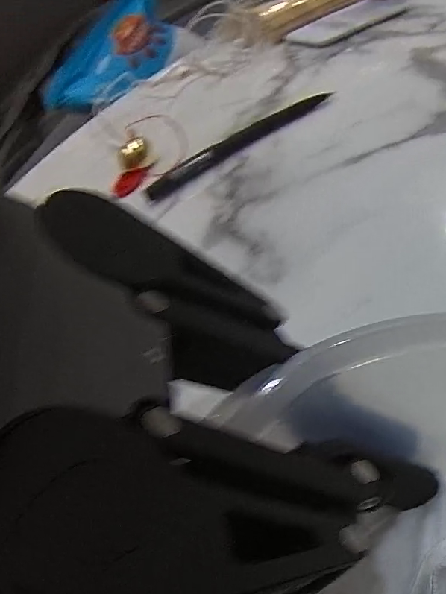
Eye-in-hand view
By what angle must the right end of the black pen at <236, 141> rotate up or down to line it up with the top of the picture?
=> Turn it 29° down
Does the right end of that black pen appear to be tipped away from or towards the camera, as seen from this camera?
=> Away
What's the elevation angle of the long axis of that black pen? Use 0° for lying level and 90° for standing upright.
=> 3°
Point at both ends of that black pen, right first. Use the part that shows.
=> <330, 94> and <147, 197>
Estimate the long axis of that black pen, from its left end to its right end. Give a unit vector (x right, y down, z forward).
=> [0.82, -0.56, 0.07]
